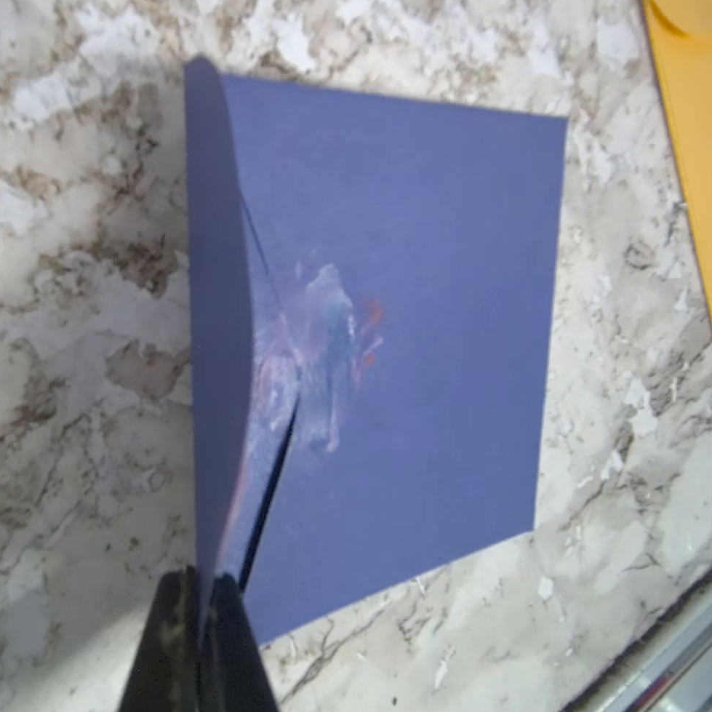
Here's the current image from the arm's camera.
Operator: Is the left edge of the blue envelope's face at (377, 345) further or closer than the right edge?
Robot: closer
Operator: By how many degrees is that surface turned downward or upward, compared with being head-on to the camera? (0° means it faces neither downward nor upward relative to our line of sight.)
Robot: 12 deg down
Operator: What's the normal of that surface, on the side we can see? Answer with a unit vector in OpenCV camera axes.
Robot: x=0.64, y=0.17, z=-0.75
